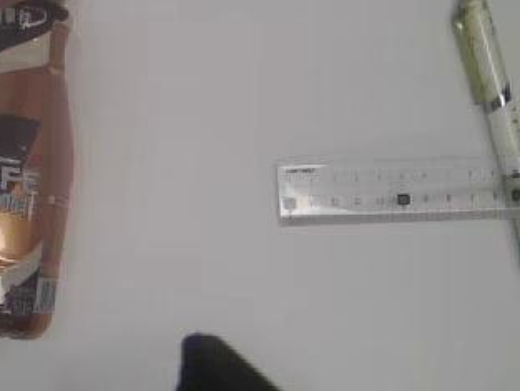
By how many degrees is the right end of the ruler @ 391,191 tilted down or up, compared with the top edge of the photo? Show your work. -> Ends: right 518,186; left 277,195
Result: 2 degrees up
